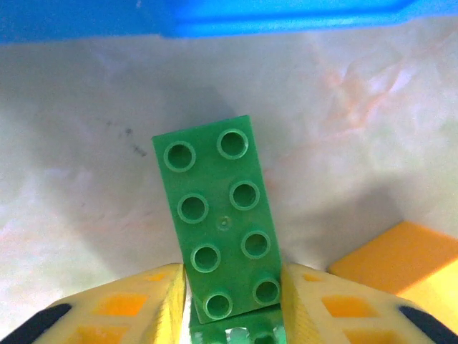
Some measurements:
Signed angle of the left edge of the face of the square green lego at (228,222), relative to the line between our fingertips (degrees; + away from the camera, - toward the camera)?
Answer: -5
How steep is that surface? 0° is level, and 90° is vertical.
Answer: 2°
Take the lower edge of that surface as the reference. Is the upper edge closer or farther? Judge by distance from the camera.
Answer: closer
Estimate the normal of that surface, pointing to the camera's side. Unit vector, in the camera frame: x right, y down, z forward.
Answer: [0.06, 0.08, -0.99]
